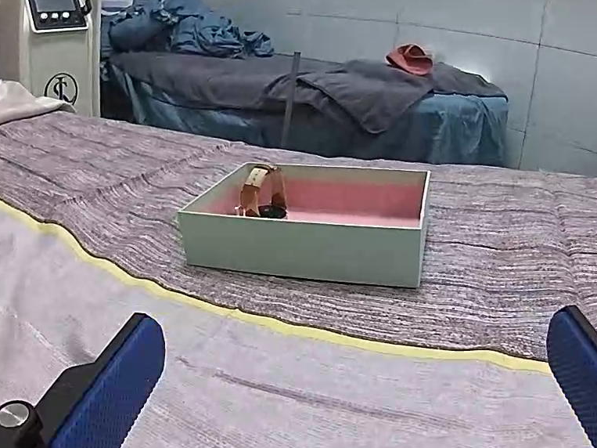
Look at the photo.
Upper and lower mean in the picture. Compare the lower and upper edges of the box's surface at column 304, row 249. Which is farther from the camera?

lower

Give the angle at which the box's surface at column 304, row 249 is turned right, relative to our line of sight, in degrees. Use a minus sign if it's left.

-18

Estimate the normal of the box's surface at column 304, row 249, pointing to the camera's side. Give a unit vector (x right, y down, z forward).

(-0.29, 0.38, -0.88)

